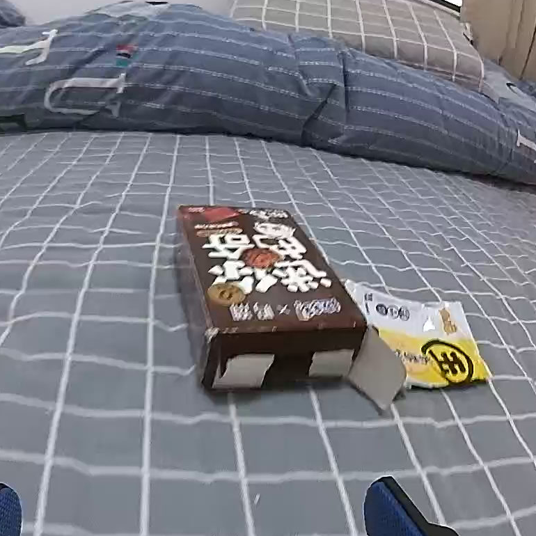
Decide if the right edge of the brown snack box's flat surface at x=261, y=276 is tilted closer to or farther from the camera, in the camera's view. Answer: farther from the camera
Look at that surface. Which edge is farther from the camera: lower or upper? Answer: the upper edge
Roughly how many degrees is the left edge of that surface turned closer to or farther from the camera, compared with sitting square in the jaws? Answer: 2° closer to the camera
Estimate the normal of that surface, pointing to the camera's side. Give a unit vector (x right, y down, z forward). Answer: x=0.17, y=-0.84, z=-0.52
